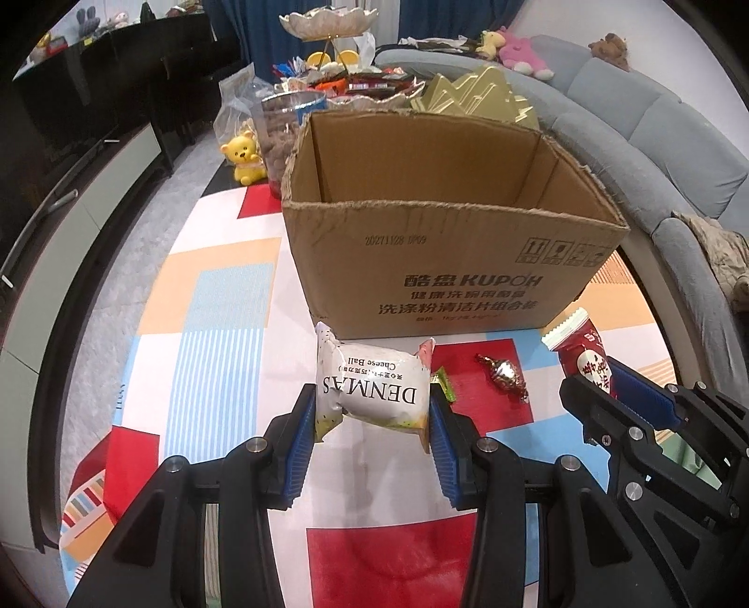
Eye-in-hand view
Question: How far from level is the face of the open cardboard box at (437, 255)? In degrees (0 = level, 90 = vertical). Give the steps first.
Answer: Normal (right, down, forward): x=0.05, y=0.85, z=-0.53
Up: x=0.01, y=-0.55, z=-0.83
Result: 89 degrees

